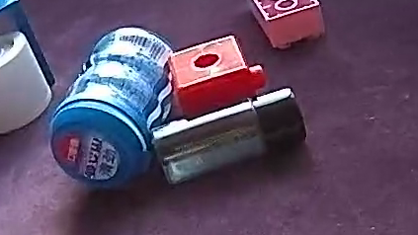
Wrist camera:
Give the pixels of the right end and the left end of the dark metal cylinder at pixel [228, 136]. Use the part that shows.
[302, 113] and [155, 160]

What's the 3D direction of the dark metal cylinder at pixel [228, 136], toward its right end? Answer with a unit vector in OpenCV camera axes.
x=0.95, y=-0.31, z=0.01

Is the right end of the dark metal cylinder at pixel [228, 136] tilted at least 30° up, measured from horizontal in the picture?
no

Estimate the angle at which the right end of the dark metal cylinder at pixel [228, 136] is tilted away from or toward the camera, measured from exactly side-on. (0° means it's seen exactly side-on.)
2° away

